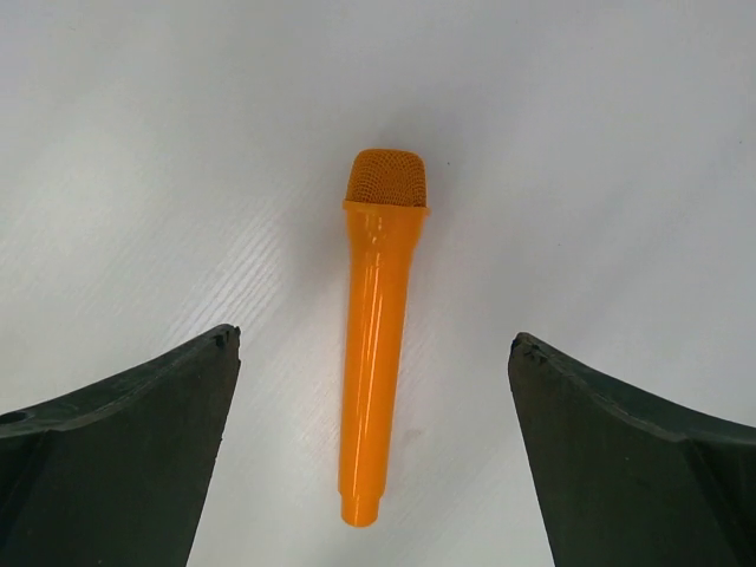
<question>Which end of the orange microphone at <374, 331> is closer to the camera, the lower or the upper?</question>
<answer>upper</answer>
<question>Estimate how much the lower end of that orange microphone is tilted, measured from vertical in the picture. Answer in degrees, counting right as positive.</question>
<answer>-5</answer>
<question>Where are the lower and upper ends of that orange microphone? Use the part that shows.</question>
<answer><356, 526> and <391, 150></answer>
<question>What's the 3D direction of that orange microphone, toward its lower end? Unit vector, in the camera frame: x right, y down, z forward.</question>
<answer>x=-0.09, y=0.97, z=0.24</answer>
